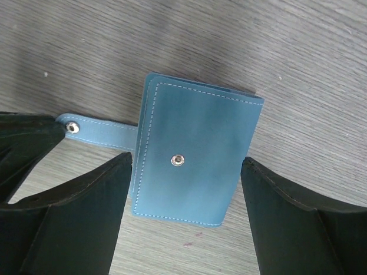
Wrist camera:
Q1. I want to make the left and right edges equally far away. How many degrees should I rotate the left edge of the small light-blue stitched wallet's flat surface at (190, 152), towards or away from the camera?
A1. Turn it away from the camera by 2 degrees

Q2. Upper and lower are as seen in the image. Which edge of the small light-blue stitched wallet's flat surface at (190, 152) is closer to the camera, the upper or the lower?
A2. The upper edge

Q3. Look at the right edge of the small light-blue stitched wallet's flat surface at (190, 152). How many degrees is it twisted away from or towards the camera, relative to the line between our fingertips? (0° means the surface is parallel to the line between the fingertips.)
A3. Away from the camera by 2 degrees

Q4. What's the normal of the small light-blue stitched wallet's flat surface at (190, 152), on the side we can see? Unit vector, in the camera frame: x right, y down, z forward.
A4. [0.01, 0.38, -0.92]

